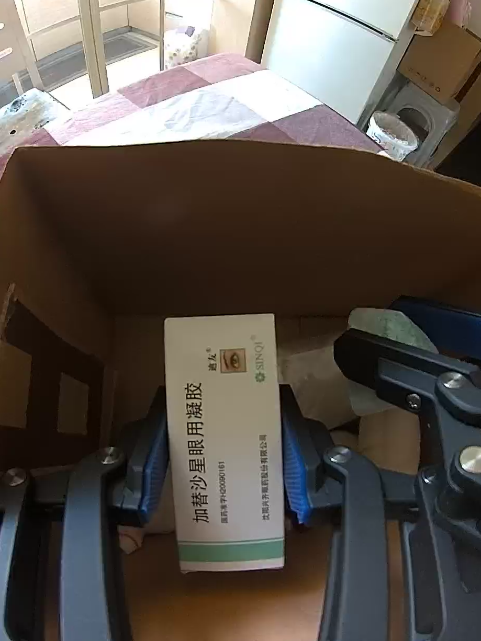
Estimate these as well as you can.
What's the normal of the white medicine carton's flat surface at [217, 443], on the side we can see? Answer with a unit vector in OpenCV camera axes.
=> [0.03, -0.20, -0.98]
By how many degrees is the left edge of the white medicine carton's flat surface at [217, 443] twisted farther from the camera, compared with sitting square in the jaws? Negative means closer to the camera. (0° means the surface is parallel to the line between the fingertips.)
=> 2
